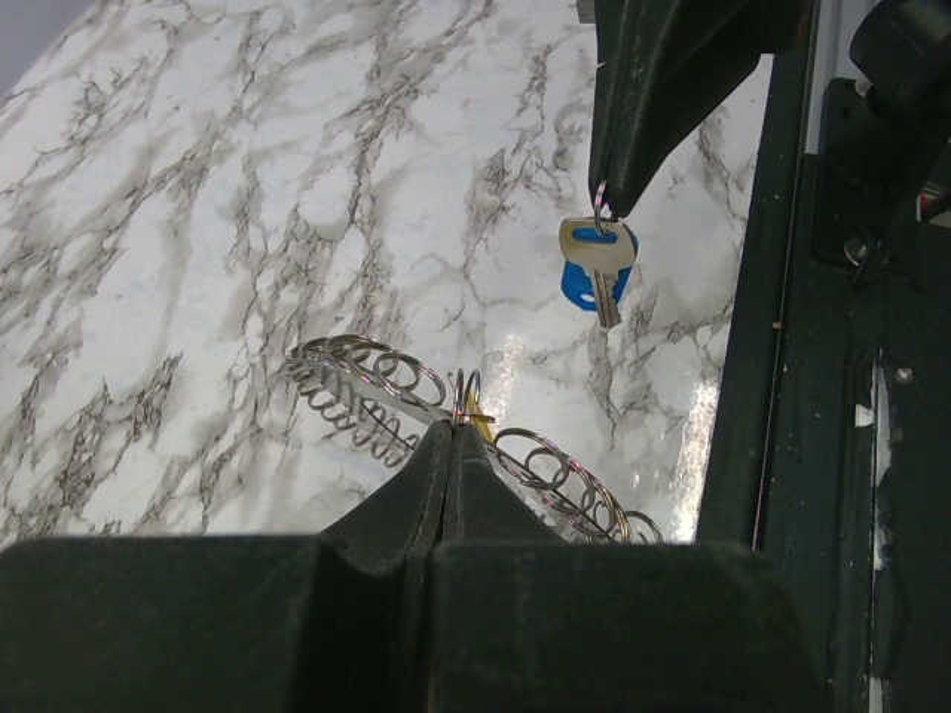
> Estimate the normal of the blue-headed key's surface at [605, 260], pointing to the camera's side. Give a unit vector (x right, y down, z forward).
[-0.26, 0.67, -0.69]
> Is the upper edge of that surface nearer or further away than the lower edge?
nearer
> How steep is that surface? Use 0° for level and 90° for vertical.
71 degrees
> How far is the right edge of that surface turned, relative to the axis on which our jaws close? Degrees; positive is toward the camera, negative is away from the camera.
15
